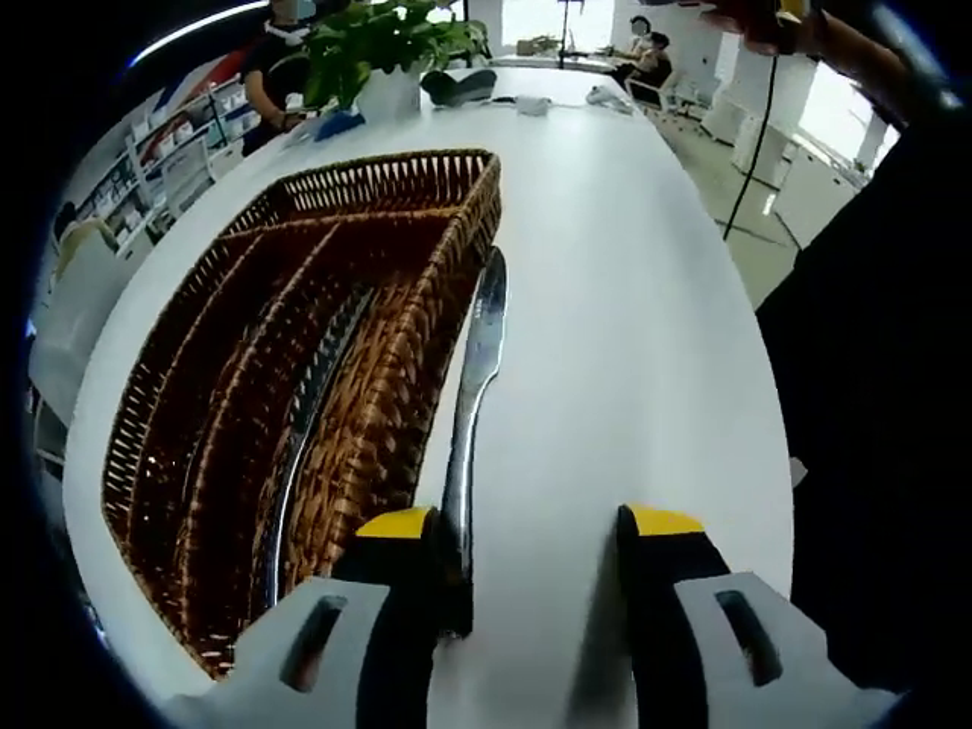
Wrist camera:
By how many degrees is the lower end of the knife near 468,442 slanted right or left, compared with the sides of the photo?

7 deg left

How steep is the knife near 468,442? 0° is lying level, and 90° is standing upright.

1 deg

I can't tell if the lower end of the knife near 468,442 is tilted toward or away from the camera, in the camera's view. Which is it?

Toward the camera

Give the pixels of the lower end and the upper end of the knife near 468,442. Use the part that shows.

452,634 and 496,248

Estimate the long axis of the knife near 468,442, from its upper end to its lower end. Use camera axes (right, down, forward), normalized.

x=-0.10, y=0.84, z=-0.53

